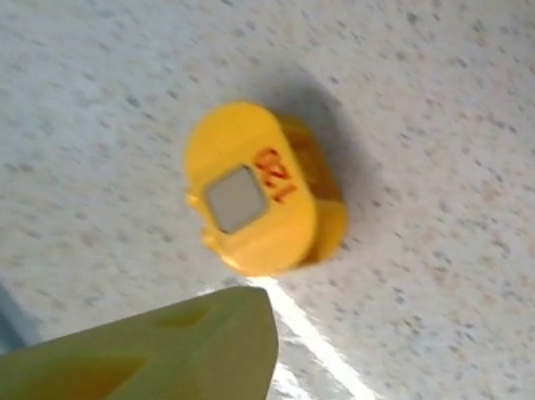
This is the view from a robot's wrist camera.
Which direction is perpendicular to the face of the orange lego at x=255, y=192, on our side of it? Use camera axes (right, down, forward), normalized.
(-0.43, -0.05, -0.90)
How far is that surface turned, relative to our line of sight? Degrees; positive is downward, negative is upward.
-4
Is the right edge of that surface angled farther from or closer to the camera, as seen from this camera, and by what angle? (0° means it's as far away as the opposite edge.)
closer to the camera by 26°
